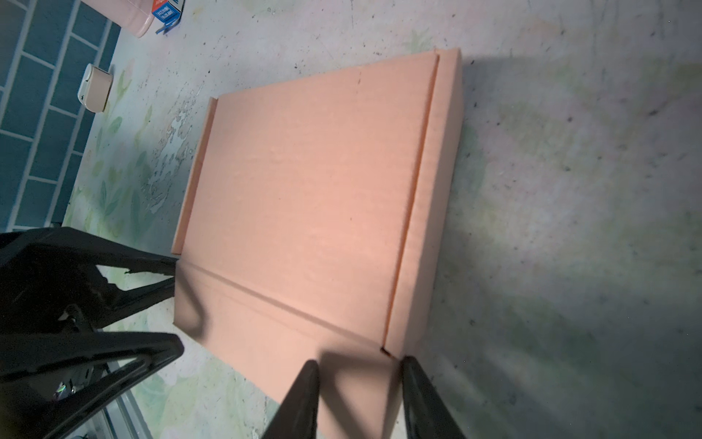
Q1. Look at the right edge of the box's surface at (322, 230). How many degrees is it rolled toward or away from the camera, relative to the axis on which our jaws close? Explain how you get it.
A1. Normal (right, down, forward): (-0.52, -0.19, -0.83)
Line between the fingertips: (1.00, 0.00, -0.01)
Result: 30 degrees toward.

